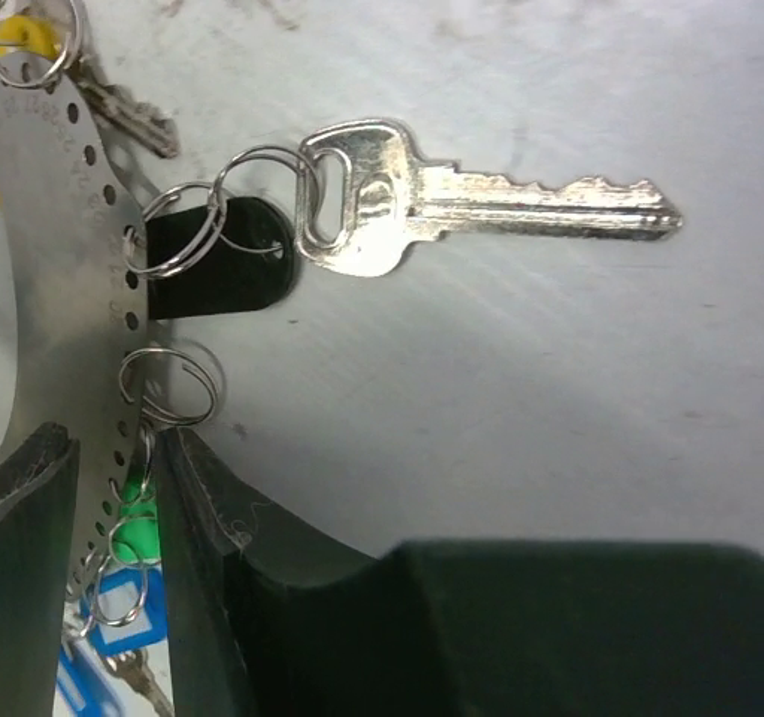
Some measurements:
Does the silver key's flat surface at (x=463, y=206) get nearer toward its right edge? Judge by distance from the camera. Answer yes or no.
yes
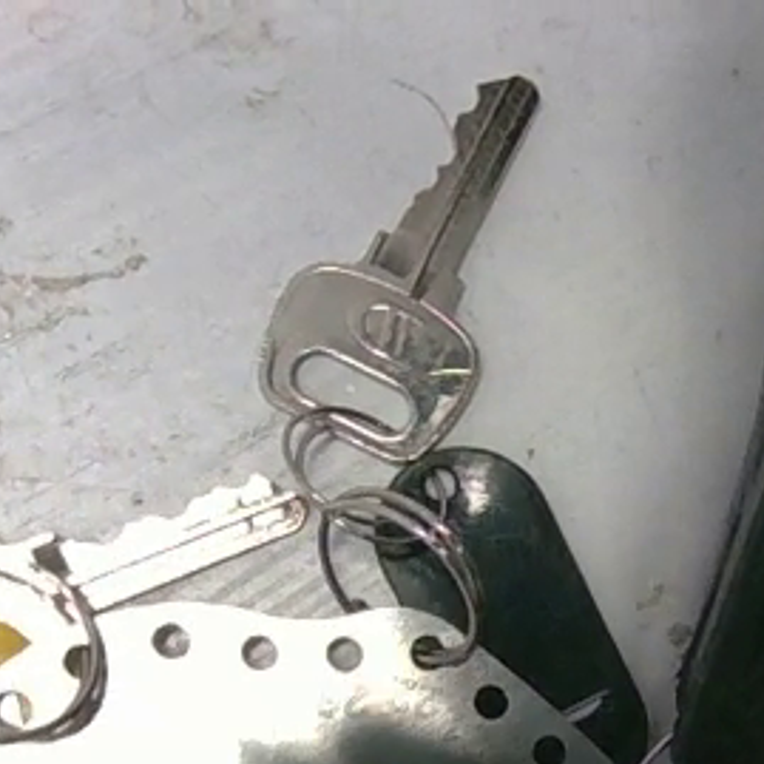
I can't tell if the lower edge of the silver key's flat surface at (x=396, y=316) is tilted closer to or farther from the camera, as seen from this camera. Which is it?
closer
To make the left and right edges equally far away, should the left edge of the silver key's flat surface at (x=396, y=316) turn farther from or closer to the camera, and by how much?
turn it 1° farther from the camera
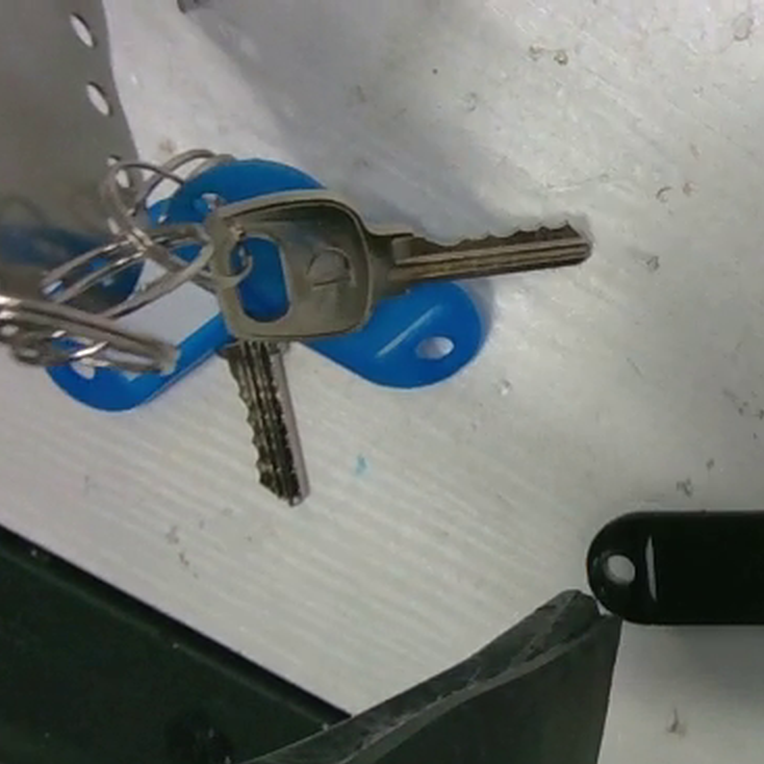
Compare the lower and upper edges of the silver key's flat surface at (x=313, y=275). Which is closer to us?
upper
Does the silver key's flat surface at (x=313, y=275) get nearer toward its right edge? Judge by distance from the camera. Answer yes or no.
no
